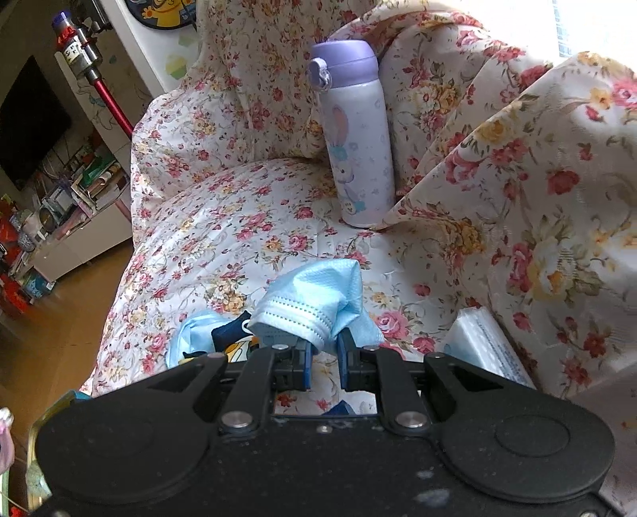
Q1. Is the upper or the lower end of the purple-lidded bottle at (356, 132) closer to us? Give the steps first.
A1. Ends: lower (369, 227); upper (340, 39)
Axis, upper to lower (right, down, forward): (0.20, 0.74, 0.64)
Result: the upper end

